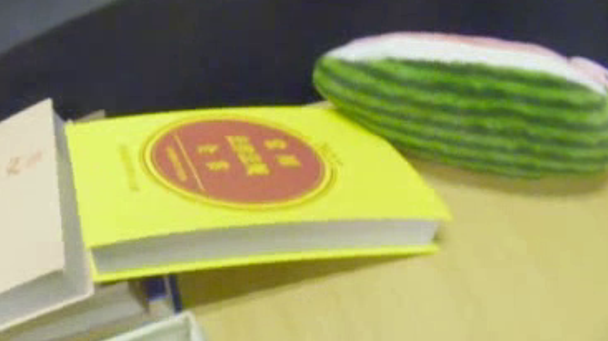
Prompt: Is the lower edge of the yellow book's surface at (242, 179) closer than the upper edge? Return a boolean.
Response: True

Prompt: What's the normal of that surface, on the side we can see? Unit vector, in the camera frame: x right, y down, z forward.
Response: [0.14, -0.82, -0.55]

